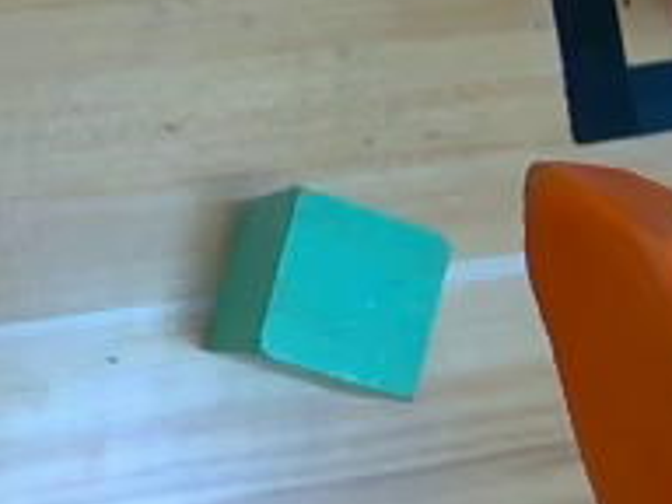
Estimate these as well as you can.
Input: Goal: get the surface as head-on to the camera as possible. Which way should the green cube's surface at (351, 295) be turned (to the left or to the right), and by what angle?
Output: Turn it 23° left
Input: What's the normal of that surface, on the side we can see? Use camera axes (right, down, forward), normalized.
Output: x=0.38, y=-0.07, z=-0.92
